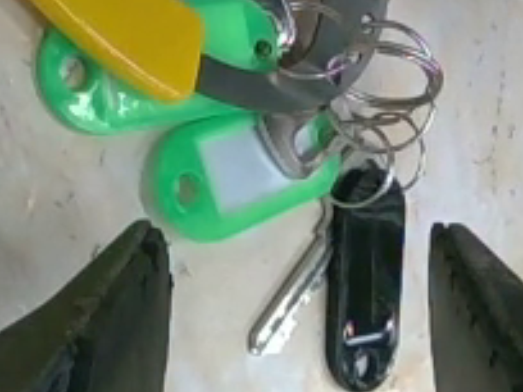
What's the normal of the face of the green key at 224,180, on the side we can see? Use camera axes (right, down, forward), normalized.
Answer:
[0.68, -0.05, -0.73]
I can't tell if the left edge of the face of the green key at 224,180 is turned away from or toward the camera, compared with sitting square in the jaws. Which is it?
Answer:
toward the camera
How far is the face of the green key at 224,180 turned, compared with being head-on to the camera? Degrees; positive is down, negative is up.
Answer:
-4
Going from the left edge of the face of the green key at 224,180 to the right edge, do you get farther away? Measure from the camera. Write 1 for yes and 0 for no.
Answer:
1
